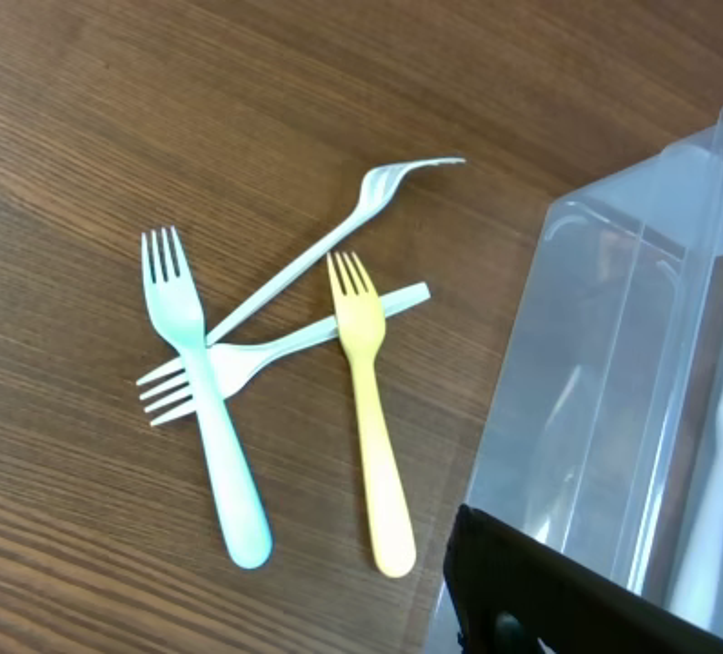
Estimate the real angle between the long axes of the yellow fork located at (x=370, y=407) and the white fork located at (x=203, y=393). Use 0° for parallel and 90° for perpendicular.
12°
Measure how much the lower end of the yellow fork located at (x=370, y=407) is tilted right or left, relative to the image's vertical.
8° right
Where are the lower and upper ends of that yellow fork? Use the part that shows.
(x=392, y=577) and (x=349, y=250)
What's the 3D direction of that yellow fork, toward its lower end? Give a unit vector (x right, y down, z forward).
x=0.13, y=0.99, z=-0.05
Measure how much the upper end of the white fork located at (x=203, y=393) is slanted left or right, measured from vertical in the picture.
18° left
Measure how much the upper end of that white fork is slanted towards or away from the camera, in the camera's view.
3° towards
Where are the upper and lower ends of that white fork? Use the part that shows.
(x=150, y=232) and (x=260, y=566)
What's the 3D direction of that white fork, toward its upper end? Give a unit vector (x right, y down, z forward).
x=-0.32, y=-0.95, z=-0.02
